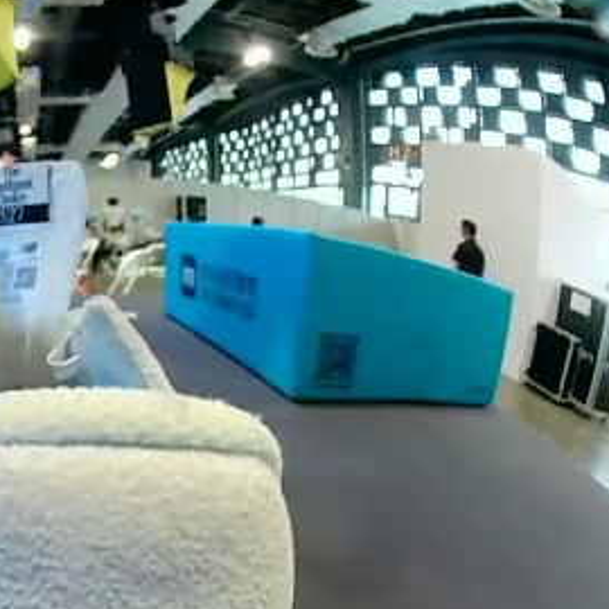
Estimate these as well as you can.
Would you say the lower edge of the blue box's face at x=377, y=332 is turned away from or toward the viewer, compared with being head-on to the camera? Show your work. Normal (right, down, forward): (0.54, 0.19, -0.82)
Result: Away
